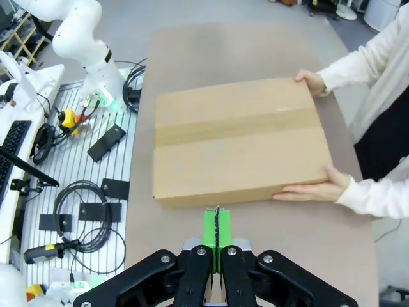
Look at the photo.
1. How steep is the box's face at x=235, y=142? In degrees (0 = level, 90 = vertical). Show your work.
Normal (right, down, forward): [-0.11, -0.44, -0.89]
Up: [-0.09, -0.44, -0.89]
Result: 1°
